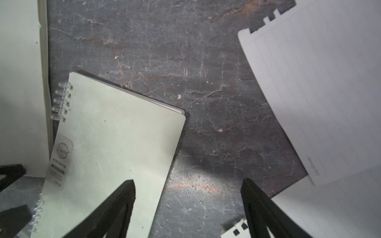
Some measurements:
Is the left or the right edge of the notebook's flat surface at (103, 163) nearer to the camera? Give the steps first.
Normal (right, down, forward): x=-0.17, y=0.05, z=-0.98
Result: right

